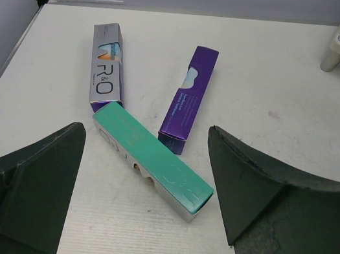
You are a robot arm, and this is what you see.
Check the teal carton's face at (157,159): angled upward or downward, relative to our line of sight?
up
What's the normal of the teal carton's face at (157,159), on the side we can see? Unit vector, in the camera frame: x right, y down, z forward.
x=0.04, y=-0.49, z=-0.87
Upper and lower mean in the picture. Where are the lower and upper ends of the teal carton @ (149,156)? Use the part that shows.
(201,208) and (101,107)
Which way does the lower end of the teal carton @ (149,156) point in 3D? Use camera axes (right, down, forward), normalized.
x=0.71, y=0.63, z=-0.32
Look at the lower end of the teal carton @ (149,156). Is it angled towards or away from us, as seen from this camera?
towards
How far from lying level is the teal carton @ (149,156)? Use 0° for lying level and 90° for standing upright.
0°
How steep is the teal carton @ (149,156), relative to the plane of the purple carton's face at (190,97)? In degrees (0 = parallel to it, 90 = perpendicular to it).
1°
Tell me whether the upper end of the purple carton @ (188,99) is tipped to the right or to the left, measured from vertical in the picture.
right
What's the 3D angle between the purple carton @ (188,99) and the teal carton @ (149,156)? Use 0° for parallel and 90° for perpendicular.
66°
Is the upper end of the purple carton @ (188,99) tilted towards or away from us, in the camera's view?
away
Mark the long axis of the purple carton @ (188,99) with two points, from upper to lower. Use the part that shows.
(209,48) and (166,150)
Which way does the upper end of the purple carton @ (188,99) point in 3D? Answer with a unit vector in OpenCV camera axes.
x=0.36, y=-0.79, z=0.49
